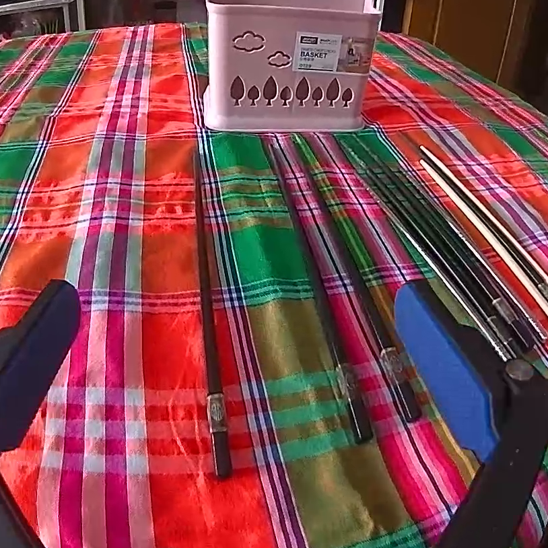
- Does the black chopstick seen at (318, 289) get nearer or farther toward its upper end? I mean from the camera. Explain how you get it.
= Ends: upper (266, 134); lower (365, 442)
Axis, lower to upper (right, down, forward): x=-0.17, y=-0.73, z=0.66
Result: Farther
